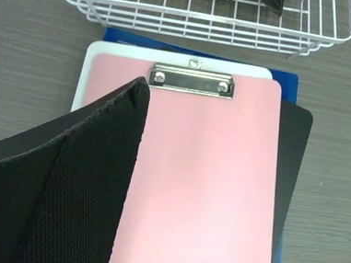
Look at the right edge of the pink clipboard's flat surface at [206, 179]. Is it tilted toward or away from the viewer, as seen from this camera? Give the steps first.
Normal (right, down, forward): x=0.09, y=-0.12, z=-0.99
Result: Away.
